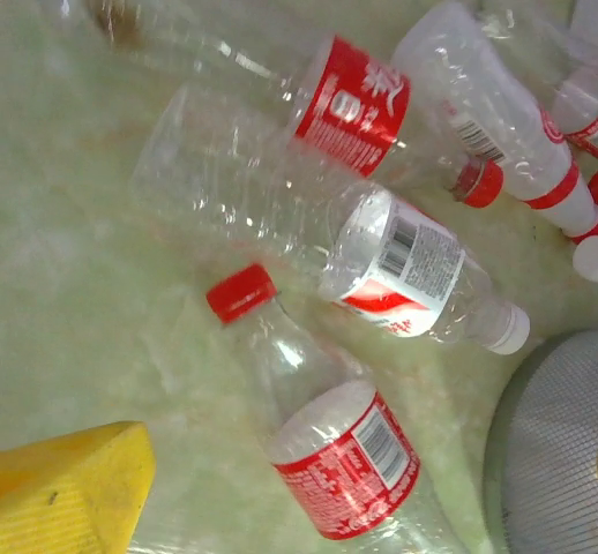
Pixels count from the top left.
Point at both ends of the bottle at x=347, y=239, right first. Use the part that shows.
x=524, y=342 and x=156, y=128
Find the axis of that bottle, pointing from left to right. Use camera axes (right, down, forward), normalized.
x=0.86, y=0.46, z=0.23
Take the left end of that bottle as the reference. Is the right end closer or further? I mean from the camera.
Further.
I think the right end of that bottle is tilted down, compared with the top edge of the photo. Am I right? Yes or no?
Yes.
